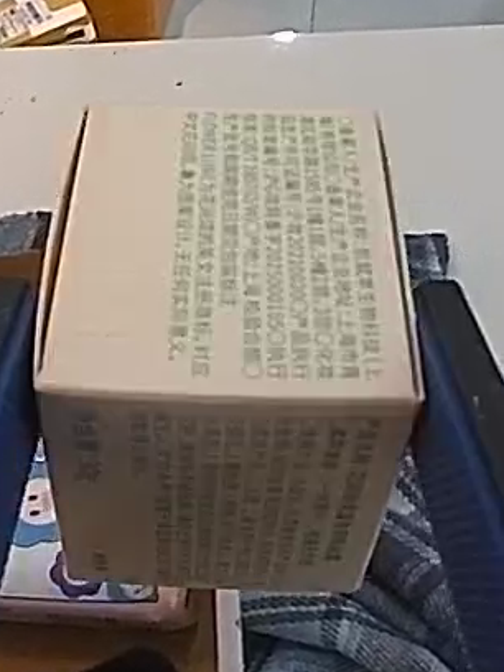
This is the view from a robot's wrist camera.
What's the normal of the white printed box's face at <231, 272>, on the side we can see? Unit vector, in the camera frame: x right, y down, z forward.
x=0.05, y=-0.62, z=-0.79
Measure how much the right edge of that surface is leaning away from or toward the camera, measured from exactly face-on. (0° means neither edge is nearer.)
Away by 2 degrees.
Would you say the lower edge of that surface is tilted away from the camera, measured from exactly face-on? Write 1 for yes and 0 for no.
0
